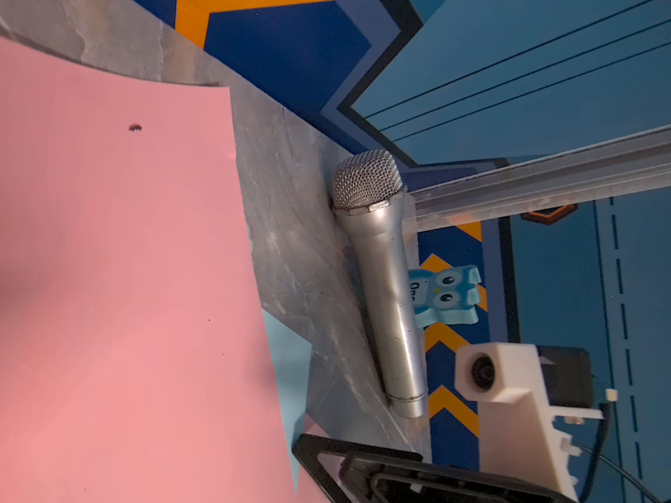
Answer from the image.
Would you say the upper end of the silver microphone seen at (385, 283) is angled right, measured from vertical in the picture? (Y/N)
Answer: N
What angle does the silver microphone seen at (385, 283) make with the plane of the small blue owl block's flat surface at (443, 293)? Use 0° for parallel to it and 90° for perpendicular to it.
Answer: 70 degrees
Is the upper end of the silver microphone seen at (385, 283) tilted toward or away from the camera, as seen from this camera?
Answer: toward
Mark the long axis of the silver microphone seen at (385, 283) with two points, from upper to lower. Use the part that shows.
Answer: (360, 154) and (410, 417)
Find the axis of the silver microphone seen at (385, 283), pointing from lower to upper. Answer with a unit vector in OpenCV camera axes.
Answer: [-0.22, -0.89, -0.39]
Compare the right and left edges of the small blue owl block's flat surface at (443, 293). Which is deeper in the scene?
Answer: left
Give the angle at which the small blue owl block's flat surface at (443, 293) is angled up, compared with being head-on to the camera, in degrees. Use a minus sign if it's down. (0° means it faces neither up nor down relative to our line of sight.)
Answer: 41
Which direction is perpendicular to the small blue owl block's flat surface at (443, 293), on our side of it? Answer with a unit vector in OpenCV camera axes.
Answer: [-0.36, -0.69, -0.63]
